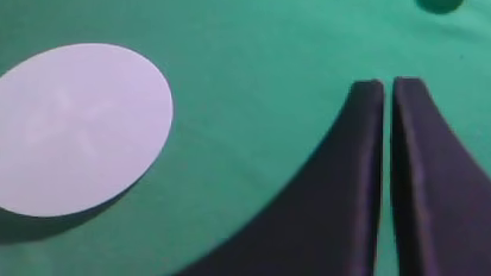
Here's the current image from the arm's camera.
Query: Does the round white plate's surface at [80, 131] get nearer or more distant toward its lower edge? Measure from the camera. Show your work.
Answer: Normal (right, down, forward): x=-0.04, y=-0.43, z=-0.90
Result: Nearer.
